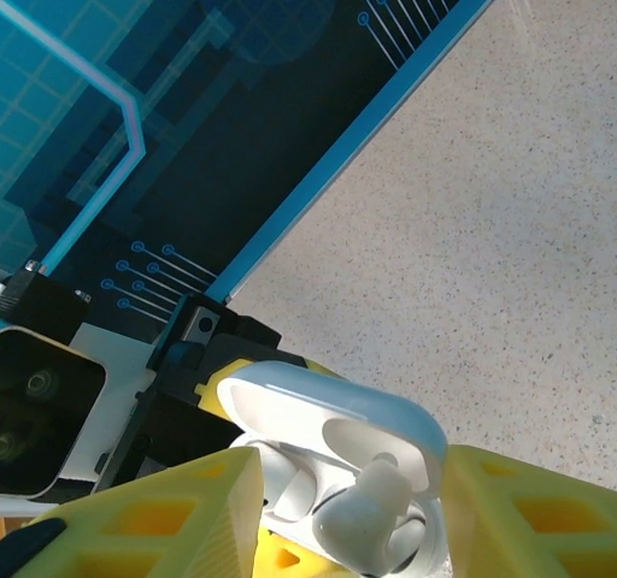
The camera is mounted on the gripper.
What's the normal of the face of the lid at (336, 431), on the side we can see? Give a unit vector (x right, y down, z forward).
(-0.50, 0.43, -0.75)
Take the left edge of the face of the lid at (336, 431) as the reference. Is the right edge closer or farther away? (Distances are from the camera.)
closer
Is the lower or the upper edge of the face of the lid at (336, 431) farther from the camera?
the lower edge
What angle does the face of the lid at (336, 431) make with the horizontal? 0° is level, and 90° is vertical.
50 deg
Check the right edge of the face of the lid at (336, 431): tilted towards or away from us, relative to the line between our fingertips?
towards us
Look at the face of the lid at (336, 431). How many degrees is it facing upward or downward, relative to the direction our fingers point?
downward by 3 deg
